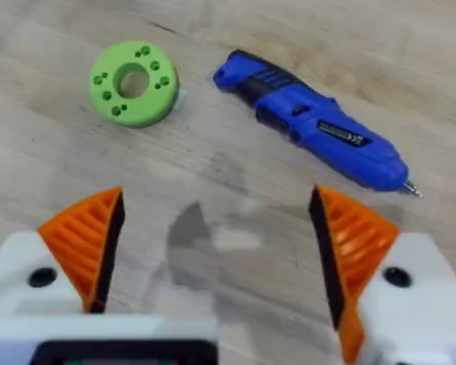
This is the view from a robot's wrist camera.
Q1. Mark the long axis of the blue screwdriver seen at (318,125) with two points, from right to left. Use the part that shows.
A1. (420,198) and (224,59)

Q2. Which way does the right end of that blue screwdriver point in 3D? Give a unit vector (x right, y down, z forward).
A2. (0.79, 0.61, -0.10)

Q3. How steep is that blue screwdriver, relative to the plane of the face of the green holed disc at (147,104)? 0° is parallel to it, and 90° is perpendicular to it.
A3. 2°

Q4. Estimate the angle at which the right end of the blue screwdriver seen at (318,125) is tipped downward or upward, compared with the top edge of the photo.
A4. 35° down

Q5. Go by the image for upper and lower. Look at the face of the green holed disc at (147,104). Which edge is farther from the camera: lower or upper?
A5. upper

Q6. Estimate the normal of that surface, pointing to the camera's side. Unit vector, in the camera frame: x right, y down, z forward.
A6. (-0.01, -0.09, -1.00)

